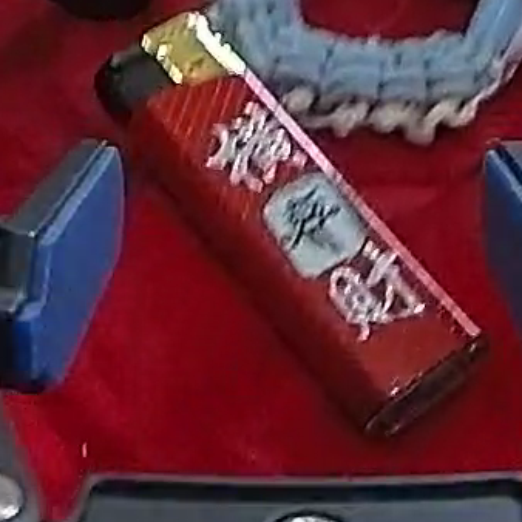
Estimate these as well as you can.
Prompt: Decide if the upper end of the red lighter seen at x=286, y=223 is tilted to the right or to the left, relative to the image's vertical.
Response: Left

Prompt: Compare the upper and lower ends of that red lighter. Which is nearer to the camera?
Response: Lower

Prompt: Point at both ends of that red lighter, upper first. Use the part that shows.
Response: x=139, y=38 and x=437, y=403

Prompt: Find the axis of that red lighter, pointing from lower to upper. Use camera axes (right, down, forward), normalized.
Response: x=-0.57, y=-0.73, z=0.38

